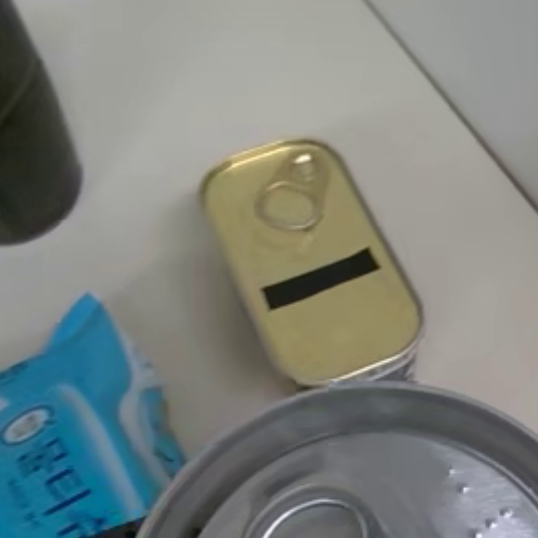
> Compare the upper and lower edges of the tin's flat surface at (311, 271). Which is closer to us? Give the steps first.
Normal (right, down, forward): [-0.15, -0.56, -0.81]
Result: lower
